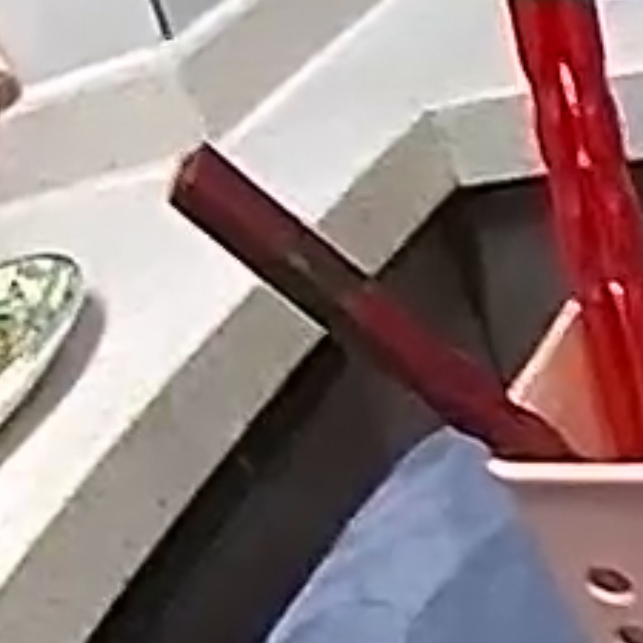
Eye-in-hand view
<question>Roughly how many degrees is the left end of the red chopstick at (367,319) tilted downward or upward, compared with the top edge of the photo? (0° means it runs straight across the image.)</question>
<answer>38 degrees upward.</answer>
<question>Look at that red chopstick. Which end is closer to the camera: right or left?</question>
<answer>The left end.</answer>
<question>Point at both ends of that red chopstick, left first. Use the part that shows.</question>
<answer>(176,166) and (563,469)</answer>
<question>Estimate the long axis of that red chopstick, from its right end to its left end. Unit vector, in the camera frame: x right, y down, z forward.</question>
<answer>x=-0.76, y=-0.55, z=-0.34</answer>
